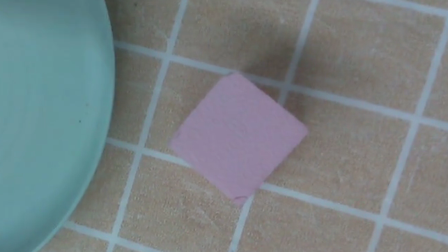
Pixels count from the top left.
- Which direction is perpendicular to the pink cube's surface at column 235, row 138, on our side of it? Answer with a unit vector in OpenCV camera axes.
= (-0.04, -0.06, -1.00)
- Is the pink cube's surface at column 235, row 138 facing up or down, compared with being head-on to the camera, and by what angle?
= Up by 2°.
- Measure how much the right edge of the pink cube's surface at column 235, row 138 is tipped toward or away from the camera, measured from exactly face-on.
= Toward the camera by 1°.
